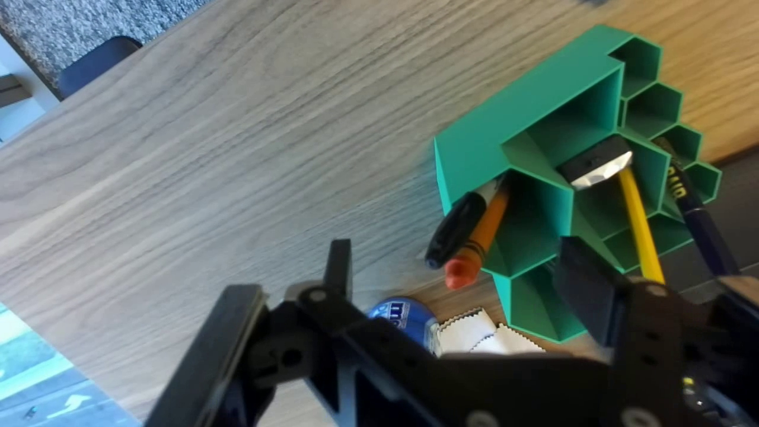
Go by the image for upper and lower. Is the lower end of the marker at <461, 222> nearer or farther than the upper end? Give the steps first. Ends: lower <428, 266>; upper <496, 176>
Axis, upper to lower (right, down, forward): x=-0.53, y=0.52, z=-0.67
Result: Nearer.
